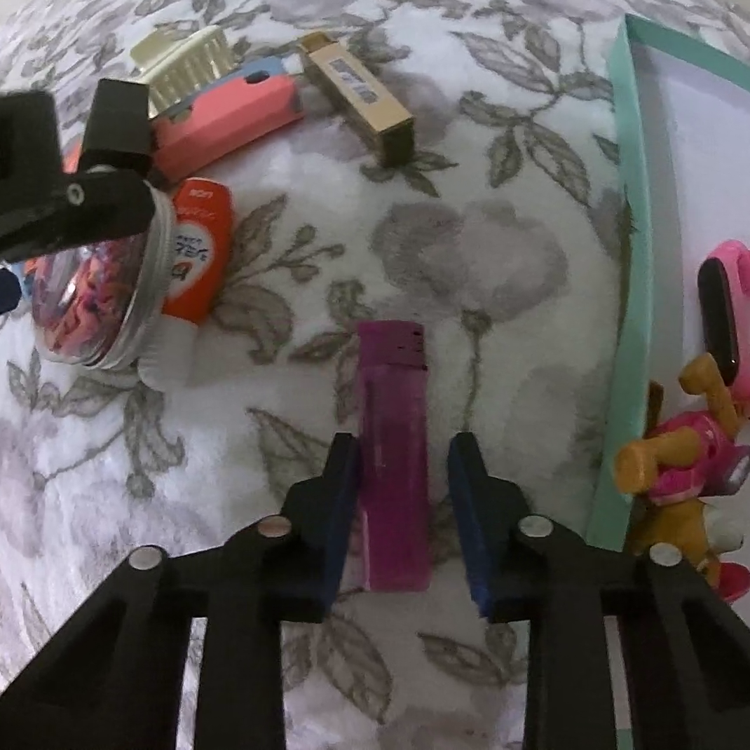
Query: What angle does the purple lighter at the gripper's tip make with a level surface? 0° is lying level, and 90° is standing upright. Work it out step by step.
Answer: Ends: lower (395, 591); upper (393, 320)
Axis, upper to lower (right, down, forward): x=-0.01, y=0.99, z=-0.17
Up: x=-0.12, y=-0.19, z=-0.97
Result: 1°
